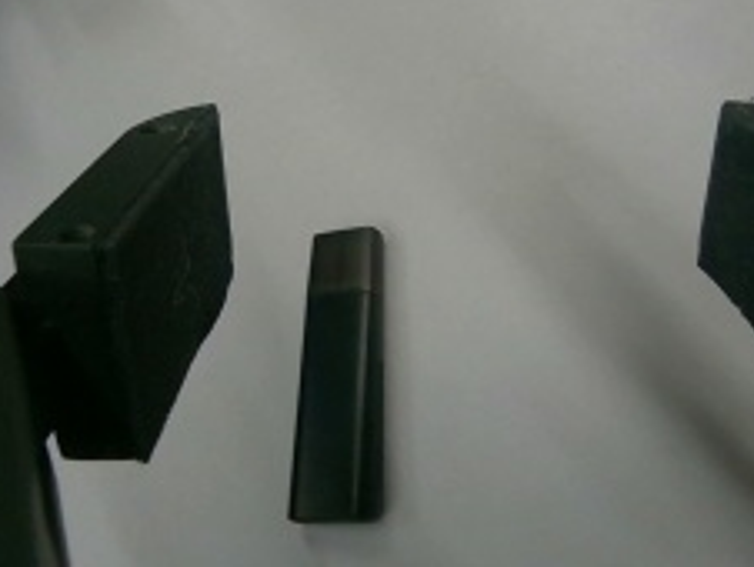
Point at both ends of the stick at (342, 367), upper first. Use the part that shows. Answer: (351, 227) and (333, 522)
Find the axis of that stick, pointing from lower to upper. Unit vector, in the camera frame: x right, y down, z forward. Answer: (0.04, -0.95, 0.31)
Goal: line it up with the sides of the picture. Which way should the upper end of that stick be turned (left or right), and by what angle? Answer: turn it left by 3°
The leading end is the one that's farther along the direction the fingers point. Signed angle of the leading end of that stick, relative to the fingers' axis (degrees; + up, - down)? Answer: 46
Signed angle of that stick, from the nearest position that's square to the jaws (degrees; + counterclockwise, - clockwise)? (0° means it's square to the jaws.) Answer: -1
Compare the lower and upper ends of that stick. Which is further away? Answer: upper
